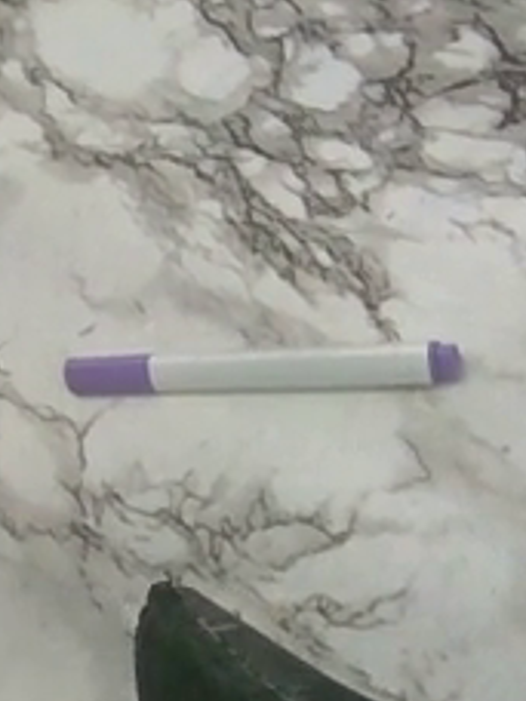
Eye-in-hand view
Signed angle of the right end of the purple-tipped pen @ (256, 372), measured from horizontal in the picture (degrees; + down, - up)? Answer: -2
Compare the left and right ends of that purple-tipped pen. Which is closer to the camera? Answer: Right.
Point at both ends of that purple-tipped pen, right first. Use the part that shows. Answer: (462, 365) and (66, 378)
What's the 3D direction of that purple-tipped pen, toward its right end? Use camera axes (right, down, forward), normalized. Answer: (0.95, -0.03, -0.30)
